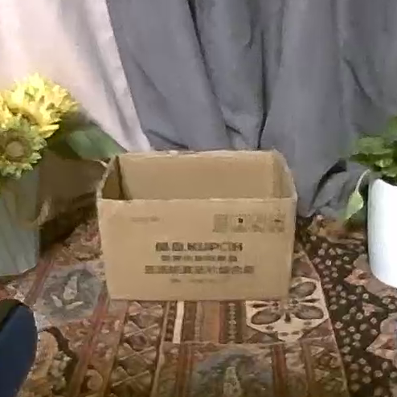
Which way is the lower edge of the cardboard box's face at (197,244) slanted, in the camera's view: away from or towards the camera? away from the camera
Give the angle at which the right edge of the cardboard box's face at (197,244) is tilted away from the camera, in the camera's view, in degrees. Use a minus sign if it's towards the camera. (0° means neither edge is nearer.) -2
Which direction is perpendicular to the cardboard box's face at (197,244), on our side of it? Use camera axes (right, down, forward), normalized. [-0.03, 0.48, -0.88]
